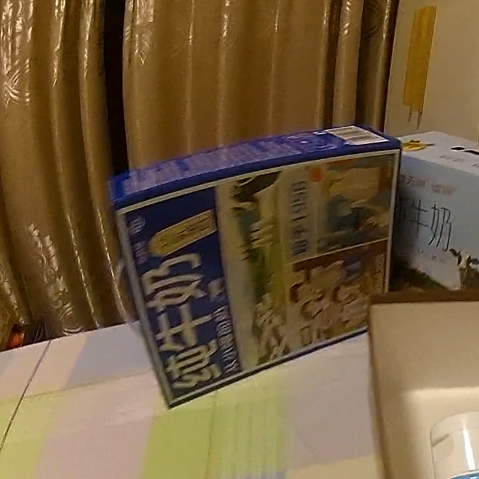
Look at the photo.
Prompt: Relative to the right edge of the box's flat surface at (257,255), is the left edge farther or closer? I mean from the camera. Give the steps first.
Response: Normal (right, down, forward): x=0.28, y=0.35, z=-0.89
Result: closer

